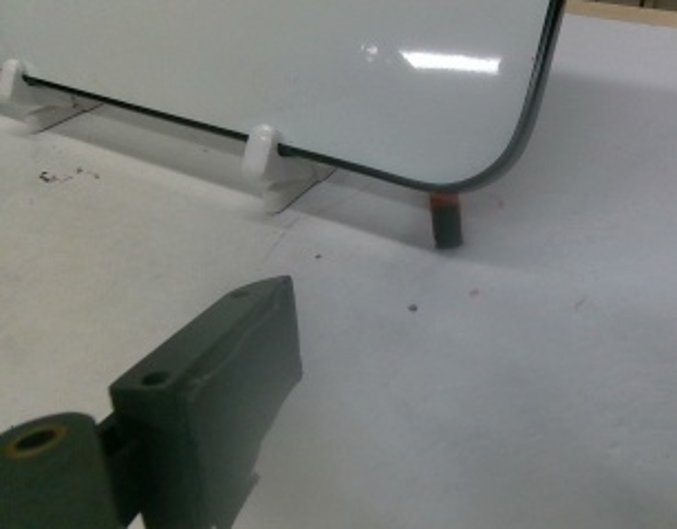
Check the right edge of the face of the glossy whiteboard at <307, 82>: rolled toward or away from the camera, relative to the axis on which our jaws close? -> Toward.
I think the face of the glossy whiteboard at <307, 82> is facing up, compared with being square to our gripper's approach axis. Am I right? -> Yep.
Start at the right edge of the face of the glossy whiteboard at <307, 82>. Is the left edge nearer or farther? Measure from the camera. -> Farther.
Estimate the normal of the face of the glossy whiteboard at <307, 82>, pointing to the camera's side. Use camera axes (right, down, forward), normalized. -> (-0.57, 0.05, -0.82)
